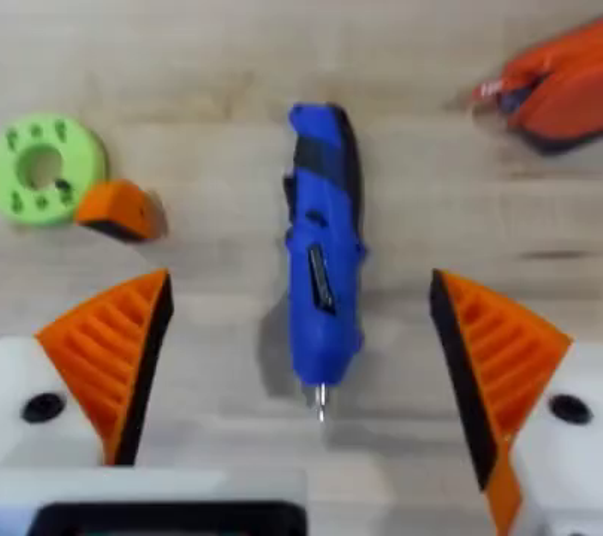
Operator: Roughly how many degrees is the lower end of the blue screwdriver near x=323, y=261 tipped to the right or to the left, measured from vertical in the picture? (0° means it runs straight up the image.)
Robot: Left by 2°
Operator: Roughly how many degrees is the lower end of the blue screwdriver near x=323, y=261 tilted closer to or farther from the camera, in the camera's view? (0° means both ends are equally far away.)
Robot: Closer by 11°
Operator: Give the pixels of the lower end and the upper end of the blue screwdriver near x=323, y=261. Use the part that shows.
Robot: x=318, y=420 and x=328, y=103
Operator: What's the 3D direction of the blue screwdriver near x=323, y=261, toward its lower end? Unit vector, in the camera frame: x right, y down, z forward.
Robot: (-0.04, 0.99, -0.16)
